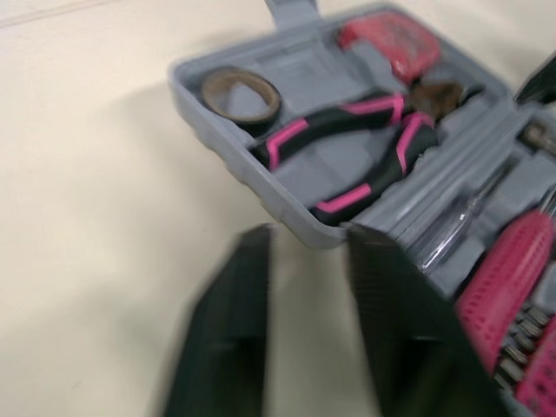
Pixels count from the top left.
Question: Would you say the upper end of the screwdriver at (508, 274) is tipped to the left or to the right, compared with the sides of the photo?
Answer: Right.

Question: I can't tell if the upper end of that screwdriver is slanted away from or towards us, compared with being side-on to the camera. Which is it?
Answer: Away.

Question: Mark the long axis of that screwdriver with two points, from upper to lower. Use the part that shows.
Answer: (555, 186) and (464, 357)

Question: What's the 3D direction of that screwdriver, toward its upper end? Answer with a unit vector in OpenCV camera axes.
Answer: x=0.68, y=-0.55, z=0.48

